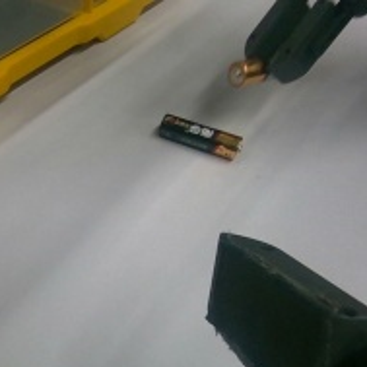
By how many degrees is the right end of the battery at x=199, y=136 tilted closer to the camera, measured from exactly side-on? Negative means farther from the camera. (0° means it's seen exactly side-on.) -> 8
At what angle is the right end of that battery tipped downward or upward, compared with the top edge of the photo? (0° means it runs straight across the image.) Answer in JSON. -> {"direction": "down", "degrees": 18}
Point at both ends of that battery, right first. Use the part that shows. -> x=240, y=150 and x=160, y=123
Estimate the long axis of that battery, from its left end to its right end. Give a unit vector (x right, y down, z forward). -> [0.92, 0.38, -0.12]
